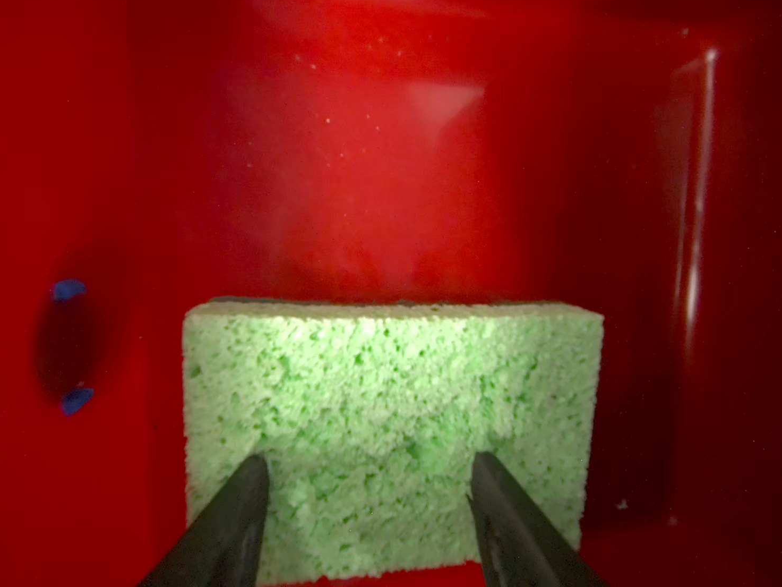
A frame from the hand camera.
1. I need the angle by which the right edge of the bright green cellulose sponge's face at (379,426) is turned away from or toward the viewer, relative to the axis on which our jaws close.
away by 9°
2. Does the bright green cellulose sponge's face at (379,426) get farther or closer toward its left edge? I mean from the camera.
closer
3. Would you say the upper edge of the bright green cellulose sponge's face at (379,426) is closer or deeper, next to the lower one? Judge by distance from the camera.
closer
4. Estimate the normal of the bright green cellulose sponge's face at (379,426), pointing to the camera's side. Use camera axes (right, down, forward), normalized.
(0.21, 0.13, -0.97)
